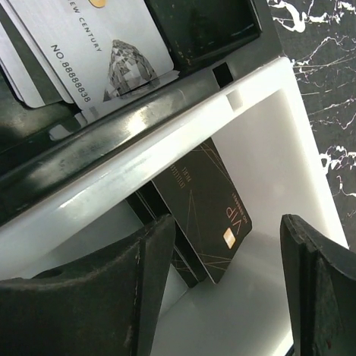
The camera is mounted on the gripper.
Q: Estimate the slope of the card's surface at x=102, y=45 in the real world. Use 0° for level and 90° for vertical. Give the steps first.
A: Normal (right, down, forward): [0.47, 0.08, -0.88]
Up: [0.52, 0.08, -0.85]
Result: 3 degrees
